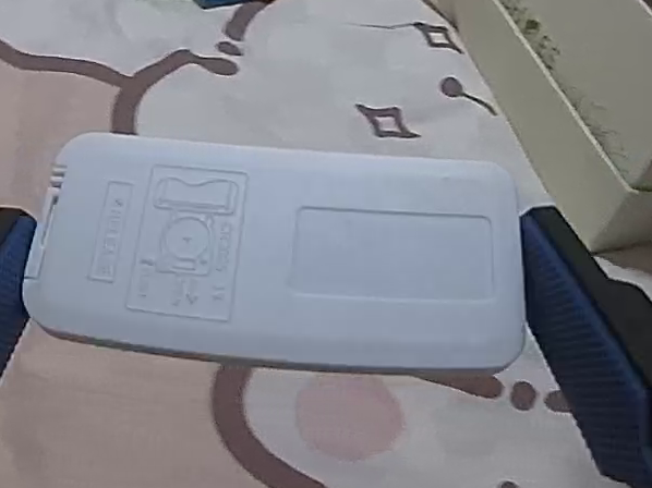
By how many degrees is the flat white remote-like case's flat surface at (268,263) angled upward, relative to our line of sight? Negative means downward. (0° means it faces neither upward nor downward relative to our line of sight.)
16
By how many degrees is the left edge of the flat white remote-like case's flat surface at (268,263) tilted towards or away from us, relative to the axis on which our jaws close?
Away from us by 1 degree
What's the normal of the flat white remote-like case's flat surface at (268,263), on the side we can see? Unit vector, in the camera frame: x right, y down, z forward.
x=0.07, y=-0.30, z=-0.95
